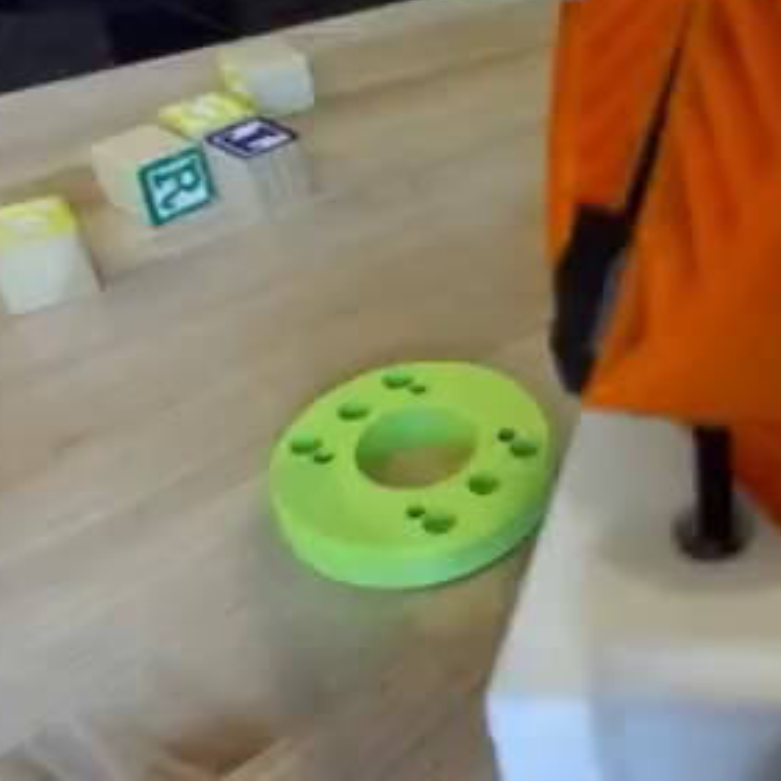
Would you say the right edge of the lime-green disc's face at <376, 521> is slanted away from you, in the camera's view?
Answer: nope
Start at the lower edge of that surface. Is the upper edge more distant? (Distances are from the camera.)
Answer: yep
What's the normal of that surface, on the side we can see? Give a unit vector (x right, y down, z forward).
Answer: (-0.14, -0.73, -0.67)
